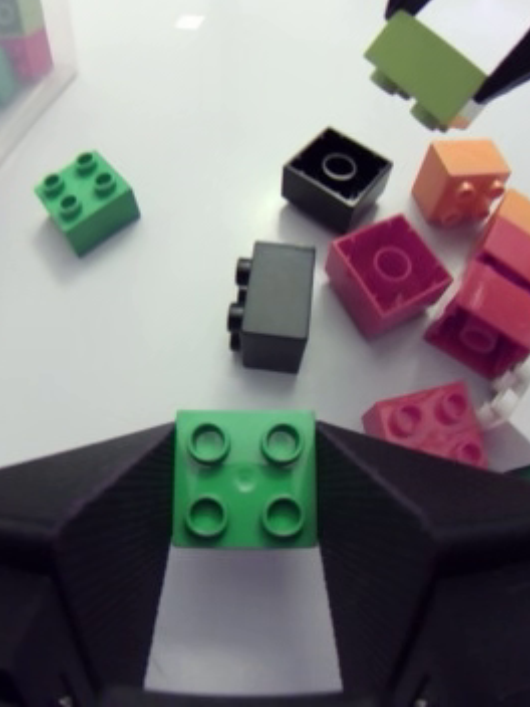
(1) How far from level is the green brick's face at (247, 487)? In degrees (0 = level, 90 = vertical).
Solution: 3°
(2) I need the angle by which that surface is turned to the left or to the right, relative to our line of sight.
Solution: 0°
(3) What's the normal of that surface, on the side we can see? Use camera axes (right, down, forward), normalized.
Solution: (0.04, -0.31, -0.95)
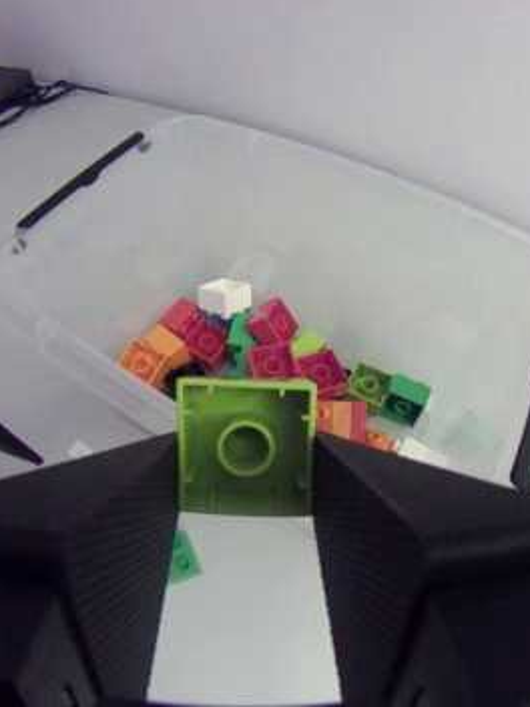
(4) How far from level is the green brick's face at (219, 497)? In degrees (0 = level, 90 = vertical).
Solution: 31°
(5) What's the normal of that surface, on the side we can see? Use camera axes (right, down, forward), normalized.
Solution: (0.02, -0.03, -1.00)
